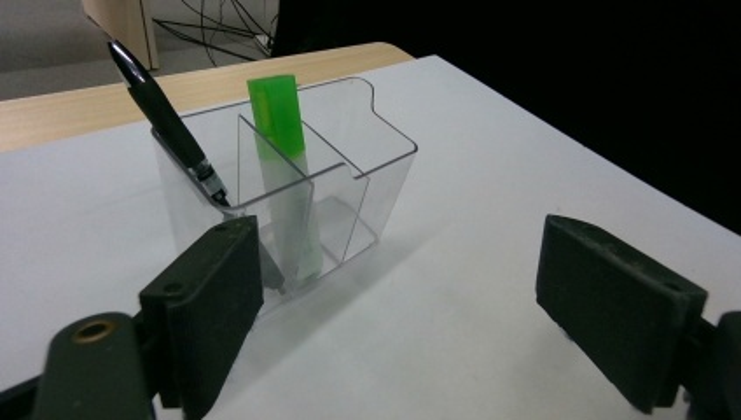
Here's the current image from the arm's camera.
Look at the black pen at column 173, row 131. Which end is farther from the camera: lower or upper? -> The lower end
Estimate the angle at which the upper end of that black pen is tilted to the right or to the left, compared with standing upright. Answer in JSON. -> {"direction": "left", "degrees": 28}
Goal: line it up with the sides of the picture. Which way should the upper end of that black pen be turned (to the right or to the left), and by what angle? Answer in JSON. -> {"turn": "right", "degrees": 36}
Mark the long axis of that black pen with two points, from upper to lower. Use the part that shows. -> column 108, row 42 and column 227, row 205
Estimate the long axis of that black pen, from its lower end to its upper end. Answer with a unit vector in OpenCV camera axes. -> [-0.32, -0.74, -0.60]
